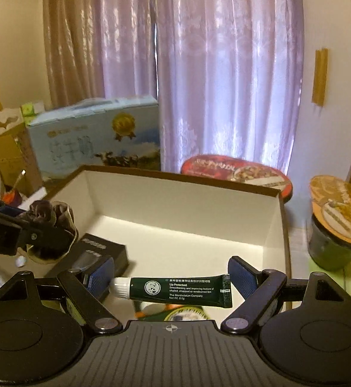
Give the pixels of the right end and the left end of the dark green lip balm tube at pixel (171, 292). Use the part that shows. (232, 292) and (110, 287)
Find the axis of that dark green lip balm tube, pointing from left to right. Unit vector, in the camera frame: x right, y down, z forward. x=1.00, y=0.03, z=-0.01
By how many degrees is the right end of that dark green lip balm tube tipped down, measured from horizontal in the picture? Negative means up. 2
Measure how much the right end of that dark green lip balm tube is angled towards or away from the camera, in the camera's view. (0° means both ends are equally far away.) Towards the camera by 1 deg
